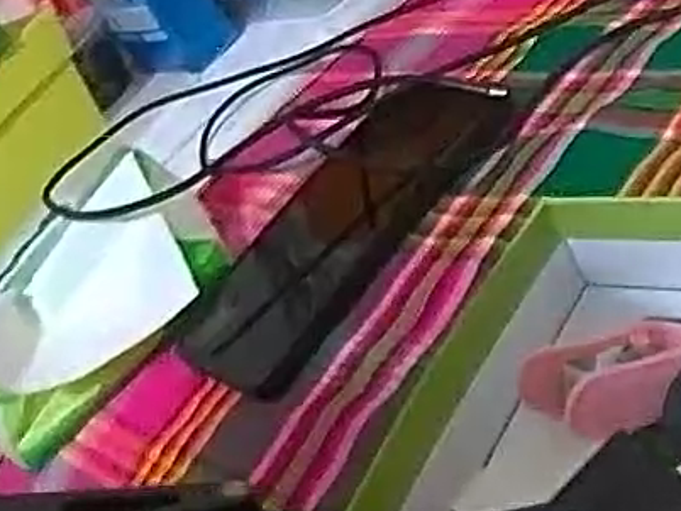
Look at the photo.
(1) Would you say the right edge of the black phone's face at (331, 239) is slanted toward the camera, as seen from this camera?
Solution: yes
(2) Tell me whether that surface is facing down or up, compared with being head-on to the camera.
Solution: up
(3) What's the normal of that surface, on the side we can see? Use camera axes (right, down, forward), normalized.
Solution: x=-0.52, y=-0.69, z=-0.50
